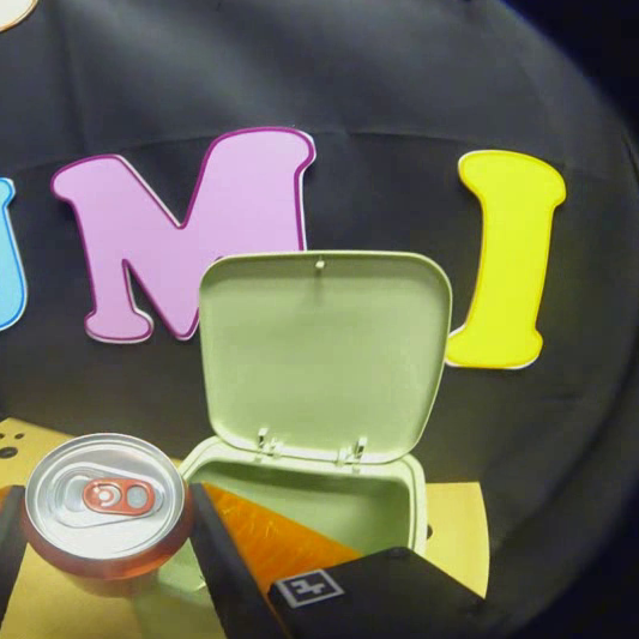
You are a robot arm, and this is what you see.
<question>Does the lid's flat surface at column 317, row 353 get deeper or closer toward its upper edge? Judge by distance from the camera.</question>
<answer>Closer.</answer>
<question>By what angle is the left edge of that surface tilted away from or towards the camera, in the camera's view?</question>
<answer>Away by 6°.</answer>
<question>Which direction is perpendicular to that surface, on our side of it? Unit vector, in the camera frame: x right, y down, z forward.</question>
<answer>(-0.09, 0.32, -0.94)</answer>
